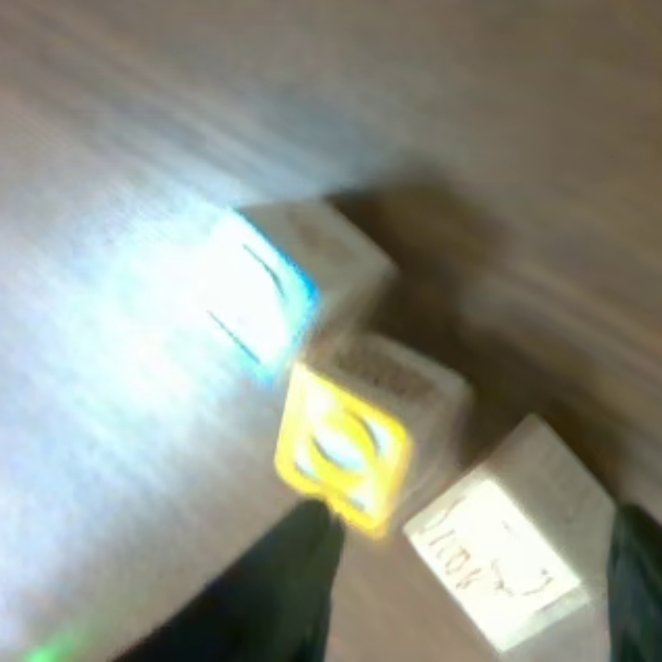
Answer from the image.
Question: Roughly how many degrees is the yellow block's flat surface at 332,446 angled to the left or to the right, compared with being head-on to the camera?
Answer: 38 degrees left

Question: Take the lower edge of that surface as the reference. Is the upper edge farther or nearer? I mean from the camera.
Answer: Nearer

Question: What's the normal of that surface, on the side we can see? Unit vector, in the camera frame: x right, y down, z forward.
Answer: x=-0.58, y=0.25, z=-0.78

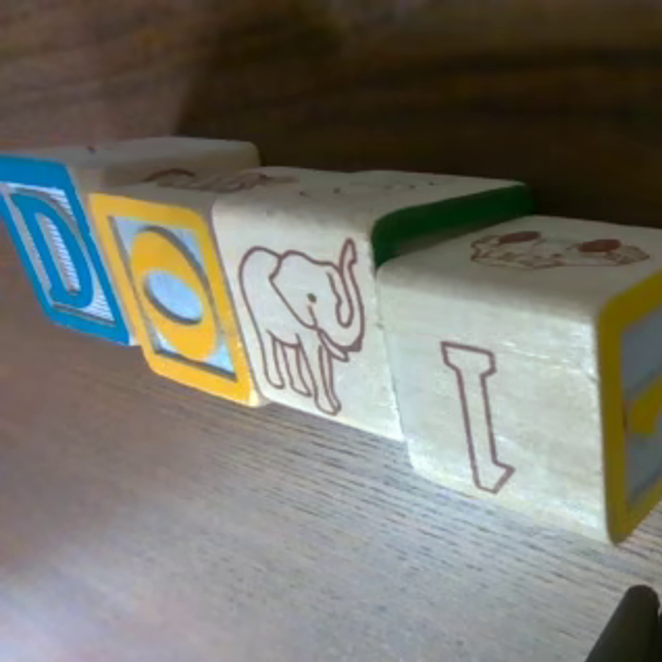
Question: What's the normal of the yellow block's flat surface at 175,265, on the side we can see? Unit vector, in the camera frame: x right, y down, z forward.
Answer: x=-0.78, y=0.33, z=-0.53

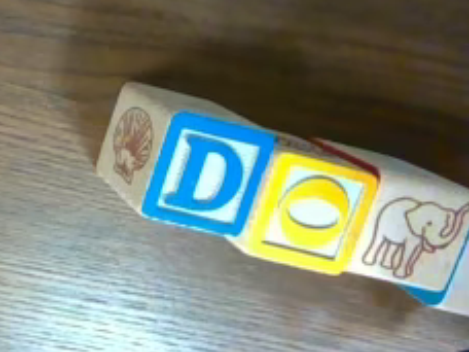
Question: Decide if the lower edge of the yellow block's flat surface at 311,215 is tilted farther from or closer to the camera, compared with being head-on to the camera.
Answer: Farther

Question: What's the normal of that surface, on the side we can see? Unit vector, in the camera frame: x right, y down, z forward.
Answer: x=0.50, y=0.35, z=-0.79

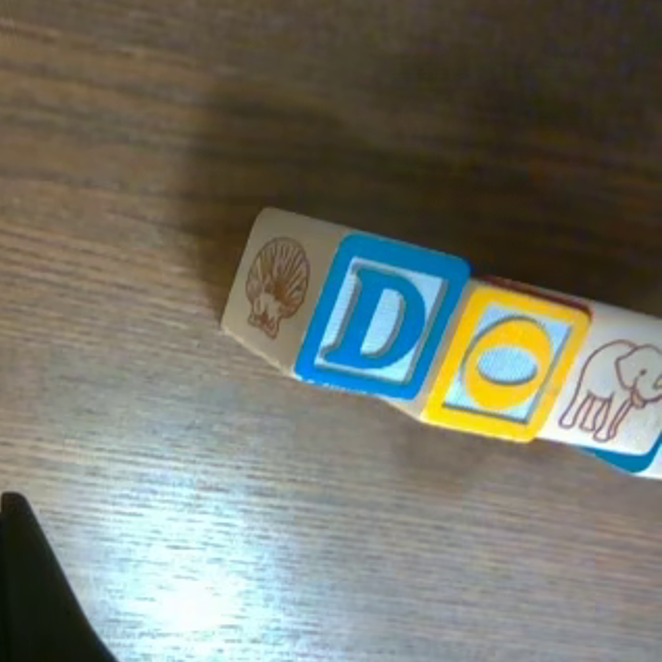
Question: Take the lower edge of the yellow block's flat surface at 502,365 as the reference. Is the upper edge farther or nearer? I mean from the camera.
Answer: Nearer

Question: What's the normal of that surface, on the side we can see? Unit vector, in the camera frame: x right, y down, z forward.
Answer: x=0.54, y=0.31, z=-0.78

